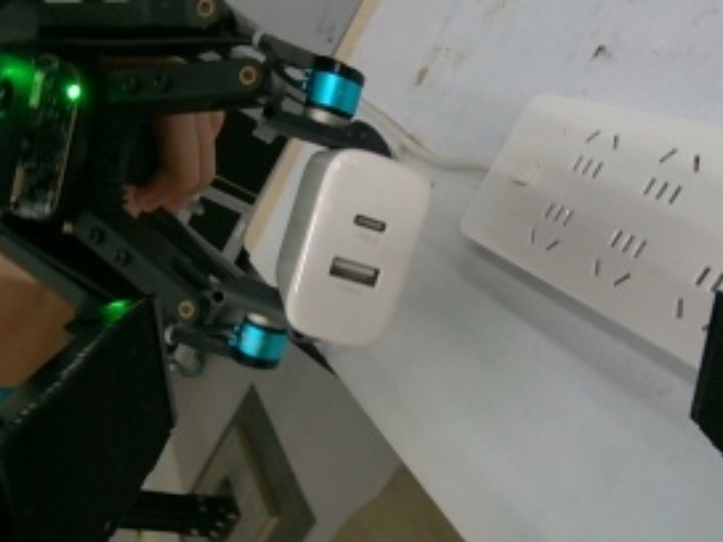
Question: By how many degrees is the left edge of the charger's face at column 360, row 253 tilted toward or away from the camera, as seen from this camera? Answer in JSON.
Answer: {"direction": "toward", "degrees": 6}

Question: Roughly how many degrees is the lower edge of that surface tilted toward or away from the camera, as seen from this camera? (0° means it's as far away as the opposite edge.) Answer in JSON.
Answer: {"direction": "away", "degrees": 5}

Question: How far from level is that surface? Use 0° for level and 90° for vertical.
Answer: 65°

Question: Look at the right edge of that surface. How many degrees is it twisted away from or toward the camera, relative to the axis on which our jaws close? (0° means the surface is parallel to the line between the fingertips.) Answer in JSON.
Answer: {"direction": "away", "degrees": 7}

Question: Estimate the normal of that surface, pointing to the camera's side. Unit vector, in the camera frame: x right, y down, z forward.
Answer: (0.11, 0.11, -0.99)

